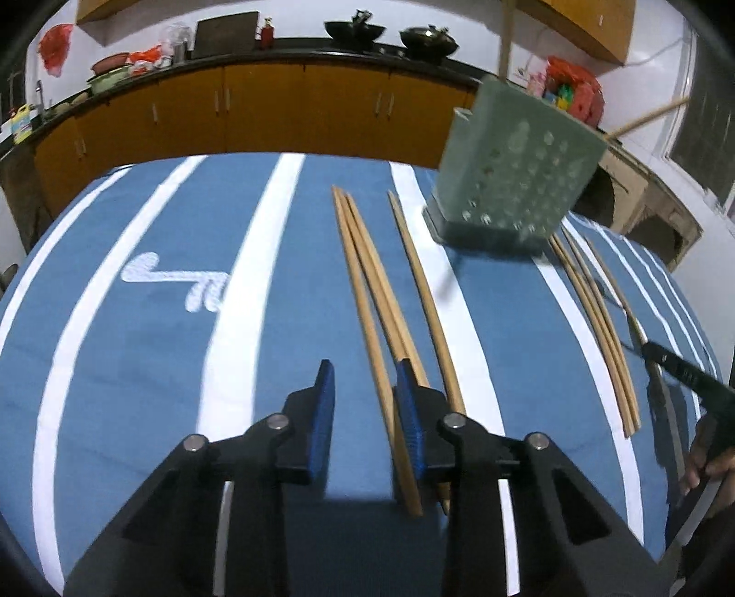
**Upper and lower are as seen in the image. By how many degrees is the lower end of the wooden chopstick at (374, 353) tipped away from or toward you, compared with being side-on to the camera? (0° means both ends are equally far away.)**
39 degrees toward

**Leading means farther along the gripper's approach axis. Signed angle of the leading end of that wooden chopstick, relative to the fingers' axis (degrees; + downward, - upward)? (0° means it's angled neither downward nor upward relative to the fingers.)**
-37

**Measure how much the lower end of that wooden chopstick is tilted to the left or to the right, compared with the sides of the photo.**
14 degrees right

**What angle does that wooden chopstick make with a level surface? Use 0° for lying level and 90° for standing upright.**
0 degrees

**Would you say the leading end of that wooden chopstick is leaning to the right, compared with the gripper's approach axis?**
nope

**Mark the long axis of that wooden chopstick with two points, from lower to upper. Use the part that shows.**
(416, 516) and (333, 186)

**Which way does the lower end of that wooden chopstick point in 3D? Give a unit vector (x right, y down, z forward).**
x=0.20, y=0.78, z=-0.60

